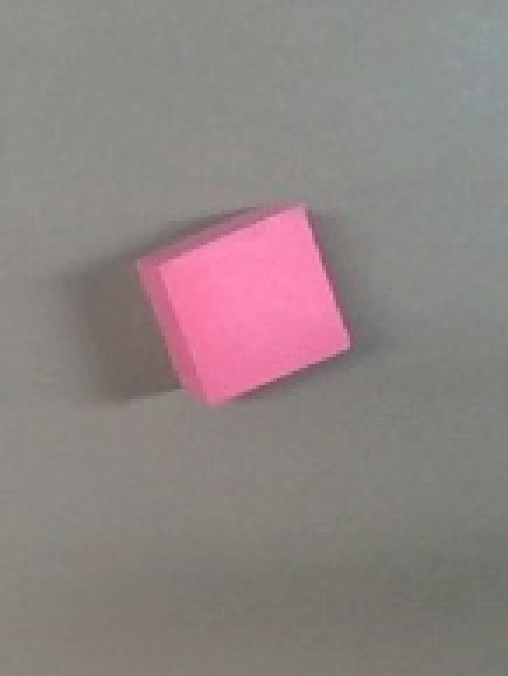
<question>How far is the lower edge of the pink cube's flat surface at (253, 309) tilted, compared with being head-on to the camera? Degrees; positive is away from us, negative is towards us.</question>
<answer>4</answer>
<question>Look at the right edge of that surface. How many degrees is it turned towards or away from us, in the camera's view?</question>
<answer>12 deg away</answer>
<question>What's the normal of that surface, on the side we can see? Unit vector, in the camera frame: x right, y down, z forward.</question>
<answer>x=0.21, y=0.08, z=-0.97</answer>
